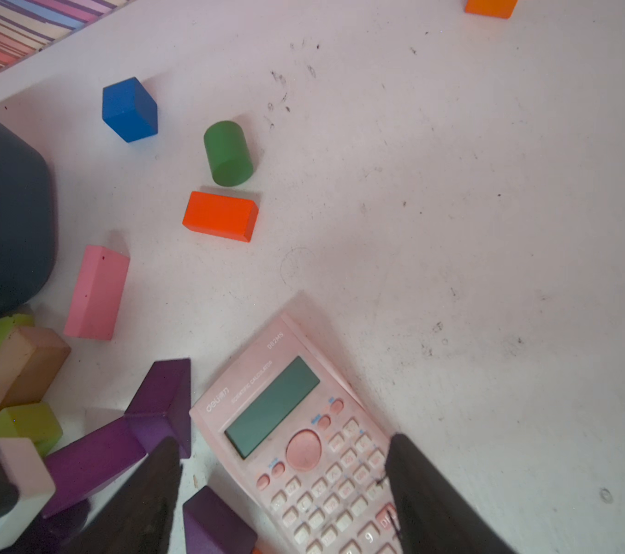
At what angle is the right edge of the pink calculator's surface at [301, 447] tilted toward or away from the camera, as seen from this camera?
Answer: 8° toward the camera
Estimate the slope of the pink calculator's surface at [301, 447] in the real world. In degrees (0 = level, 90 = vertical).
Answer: 4°
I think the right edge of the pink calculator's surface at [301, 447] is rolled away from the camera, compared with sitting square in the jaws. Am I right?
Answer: no
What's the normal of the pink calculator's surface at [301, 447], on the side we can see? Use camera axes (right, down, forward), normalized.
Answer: (-0.10, -0.18, -0.98)
